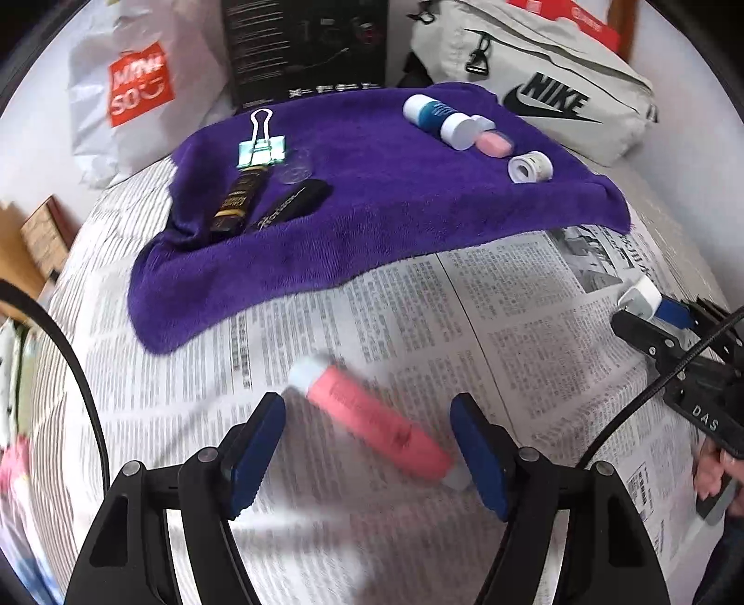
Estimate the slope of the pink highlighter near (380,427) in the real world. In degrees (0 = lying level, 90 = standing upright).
3 deg

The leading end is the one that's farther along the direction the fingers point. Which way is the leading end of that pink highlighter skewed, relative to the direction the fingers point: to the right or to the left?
to the left

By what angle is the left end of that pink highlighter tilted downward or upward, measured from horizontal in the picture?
38 deg upward

